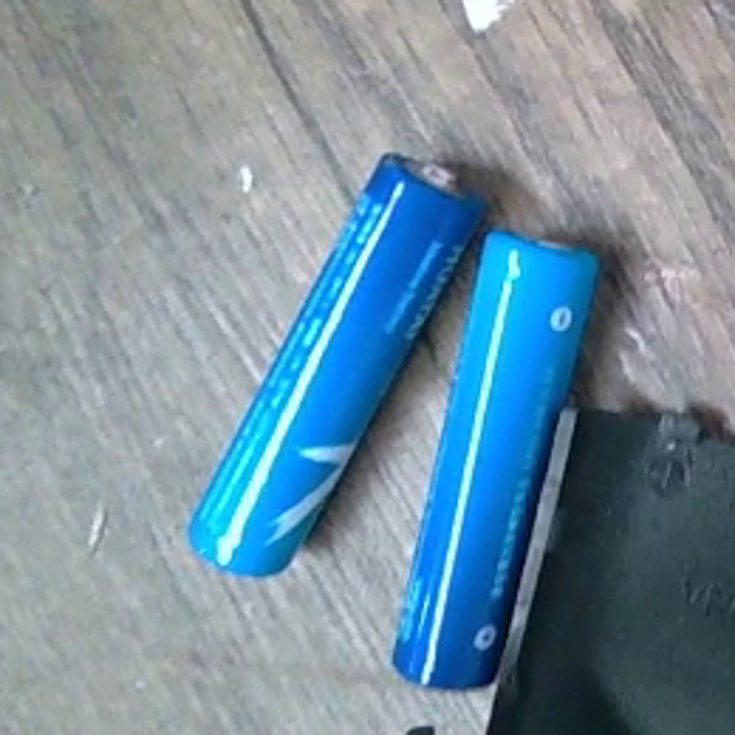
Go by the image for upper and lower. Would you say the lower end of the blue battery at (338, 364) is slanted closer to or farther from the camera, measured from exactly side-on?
Farther from the camera
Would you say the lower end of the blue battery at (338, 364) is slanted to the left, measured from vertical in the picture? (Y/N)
Y
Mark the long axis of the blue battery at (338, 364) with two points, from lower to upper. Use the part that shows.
(228, 570) and (443, 168)
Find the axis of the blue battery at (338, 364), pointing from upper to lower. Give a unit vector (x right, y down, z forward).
x=-0.43, y=0.84, z=0.33
